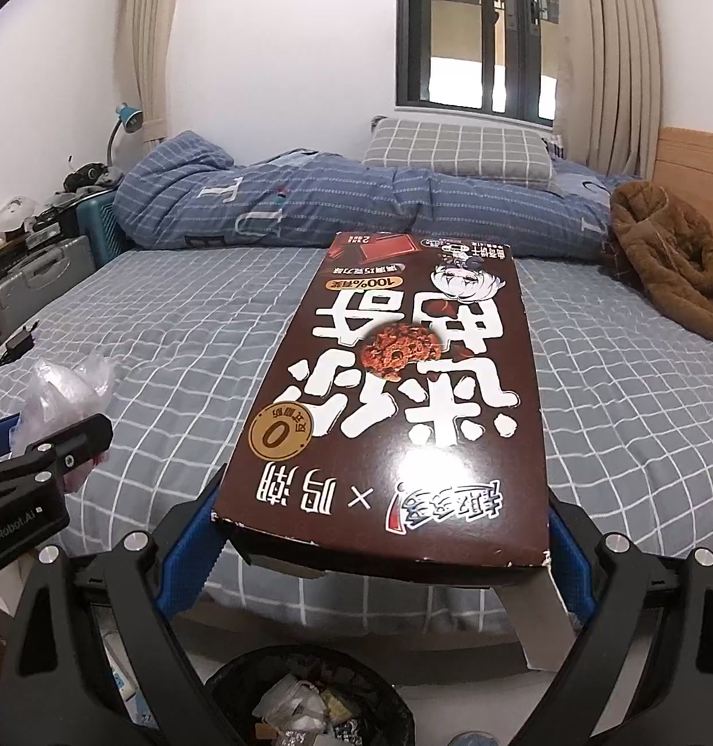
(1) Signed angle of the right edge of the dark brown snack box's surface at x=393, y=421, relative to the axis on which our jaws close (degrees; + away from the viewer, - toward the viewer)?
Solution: -4
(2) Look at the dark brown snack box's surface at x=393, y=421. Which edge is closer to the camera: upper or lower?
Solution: Lower.
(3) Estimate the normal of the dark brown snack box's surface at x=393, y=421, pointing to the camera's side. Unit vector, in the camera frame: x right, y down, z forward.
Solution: [-0.11, -0.65, -0.75]
